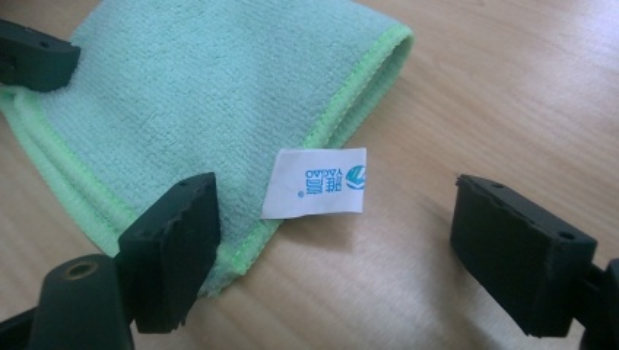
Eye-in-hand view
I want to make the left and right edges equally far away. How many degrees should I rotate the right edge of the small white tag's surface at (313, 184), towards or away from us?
turn it away from us by 6°

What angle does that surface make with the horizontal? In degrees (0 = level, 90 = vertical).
22°

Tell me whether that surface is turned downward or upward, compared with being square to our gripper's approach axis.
upward

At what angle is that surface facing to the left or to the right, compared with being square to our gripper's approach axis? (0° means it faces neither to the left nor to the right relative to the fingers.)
to the left by 8°

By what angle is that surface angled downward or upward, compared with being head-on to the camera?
upward by 5°

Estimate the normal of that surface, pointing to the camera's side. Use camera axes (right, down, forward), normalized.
(-0.12, -0.11, -0.99)

